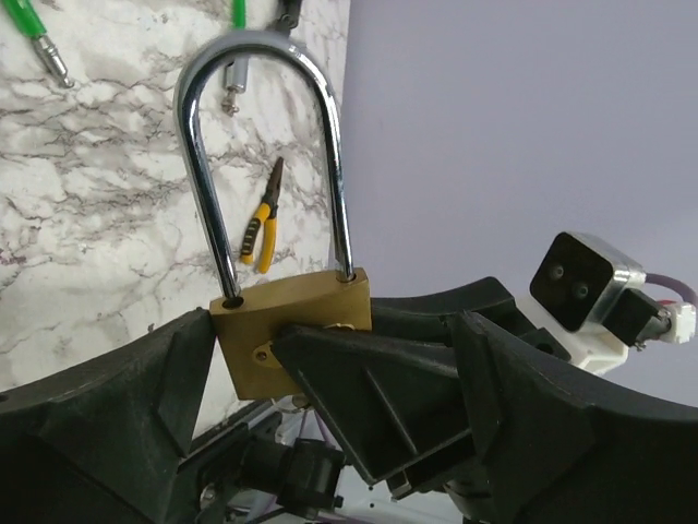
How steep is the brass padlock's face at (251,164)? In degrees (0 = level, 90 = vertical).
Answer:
0 degrees
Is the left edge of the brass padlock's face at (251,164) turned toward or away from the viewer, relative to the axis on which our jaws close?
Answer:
toward
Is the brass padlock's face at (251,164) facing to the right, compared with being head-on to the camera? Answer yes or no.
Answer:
yes
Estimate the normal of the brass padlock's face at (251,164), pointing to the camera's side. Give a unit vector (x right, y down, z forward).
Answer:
x=0.95, y=0.10, z=-0.30
